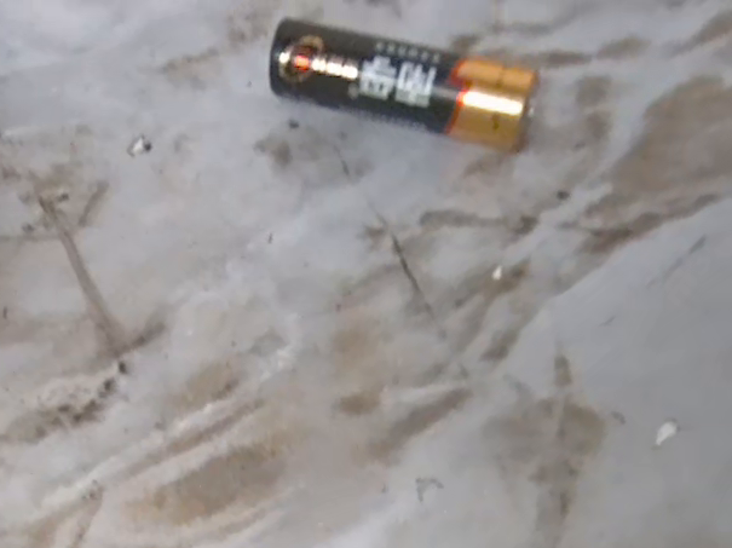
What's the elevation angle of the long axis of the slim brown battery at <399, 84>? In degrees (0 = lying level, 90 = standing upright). 1°.
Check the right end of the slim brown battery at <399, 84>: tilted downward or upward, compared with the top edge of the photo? Down.
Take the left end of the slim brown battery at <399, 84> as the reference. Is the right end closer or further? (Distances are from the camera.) Closer.
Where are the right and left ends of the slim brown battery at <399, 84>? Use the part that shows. <530, 112> and <269, 57>
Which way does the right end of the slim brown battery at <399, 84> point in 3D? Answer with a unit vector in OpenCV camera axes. x=0.94, y=0.24, z=-0.24
